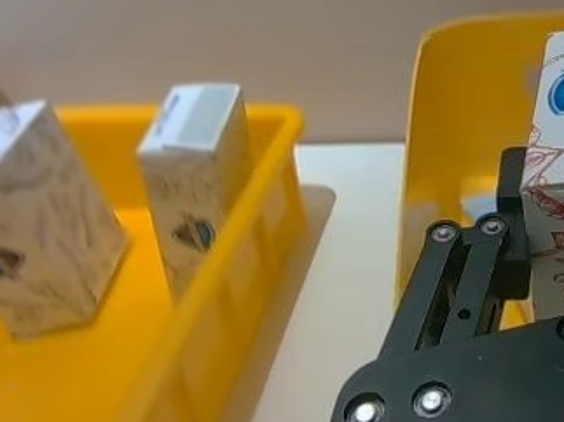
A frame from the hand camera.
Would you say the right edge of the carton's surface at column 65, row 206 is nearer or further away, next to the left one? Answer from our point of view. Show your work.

Normal (right, down, forward): (0.94, -0.19, -0.27)
Result: further away

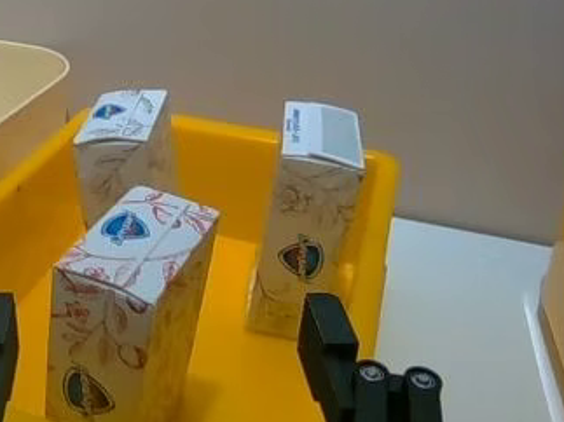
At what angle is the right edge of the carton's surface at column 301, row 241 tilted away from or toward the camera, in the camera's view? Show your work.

Normal (right, down, forward): (-0.11, 0.49, -0.86)
Result: 6° toward

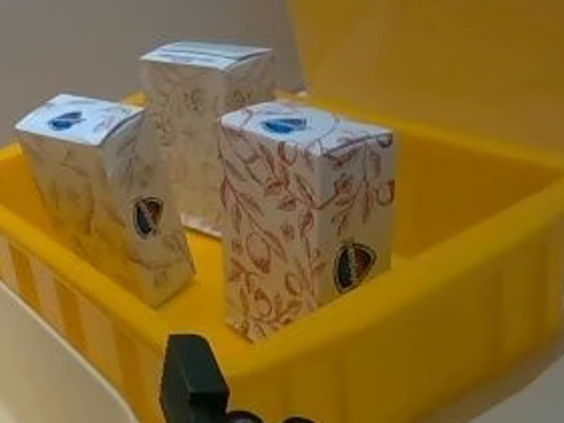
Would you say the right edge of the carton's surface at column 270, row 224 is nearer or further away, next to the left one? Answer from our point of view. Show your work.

Normal (right, down, forward): (-0.77, 0.28, -0.57)
Result: nearer

